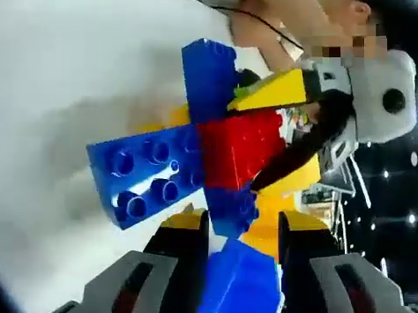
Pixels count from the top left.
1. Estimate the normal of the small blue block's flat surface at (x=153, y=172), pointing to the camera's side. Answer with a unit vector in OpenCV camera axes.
[0.75, 0.05, -0.66]
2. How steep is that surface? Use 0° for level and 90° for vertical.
10°
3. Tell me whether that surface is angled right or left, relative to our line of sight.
right
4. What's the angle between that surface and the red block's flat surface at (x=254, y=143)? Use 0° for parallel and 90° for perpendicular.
6°
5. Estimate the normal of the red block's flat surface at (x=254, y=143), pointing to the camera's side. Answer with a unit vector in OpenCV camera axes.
[0.68, 0.00, -0.73]
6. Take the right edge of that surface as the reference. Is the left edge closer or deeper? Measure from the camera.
closer
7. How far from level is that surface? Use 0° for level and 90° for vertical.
15°
